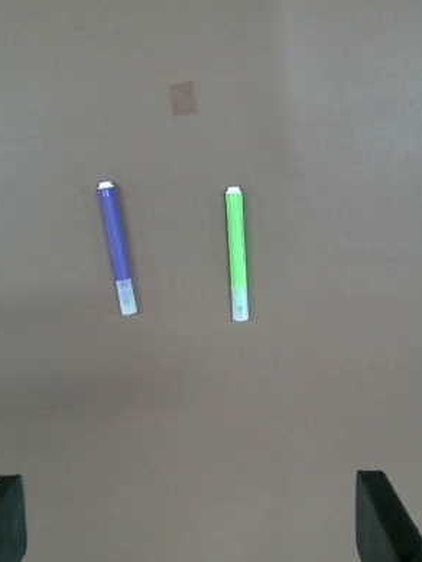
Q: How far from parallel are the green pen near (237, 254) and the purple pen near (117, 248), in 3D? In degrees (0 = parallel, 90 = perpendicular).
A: 5°
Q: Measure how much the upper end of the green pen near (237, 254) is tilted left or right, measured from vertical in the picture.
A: left by 3°
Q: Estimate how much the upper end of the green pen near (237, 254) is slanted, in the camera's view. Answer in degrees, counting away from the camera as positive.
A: -8
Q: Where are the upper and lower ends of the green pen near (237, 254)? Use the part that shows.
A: (233, 186) and (240, 321)
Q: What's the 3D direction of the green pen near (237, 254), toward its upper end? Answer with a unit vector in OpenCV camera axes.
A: [-0.06, -0.98, -0.18]
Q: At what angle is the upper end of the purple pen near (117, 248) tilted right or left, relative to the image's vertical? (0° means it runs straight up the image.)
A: left by 10°
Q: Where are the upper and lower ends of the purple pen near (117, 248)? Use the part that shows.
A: (105, 182) and (129, 314)
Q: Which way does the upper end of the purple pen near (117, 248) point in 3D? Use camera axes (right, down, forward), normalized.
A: [-0.15, -0.97, -0.19]
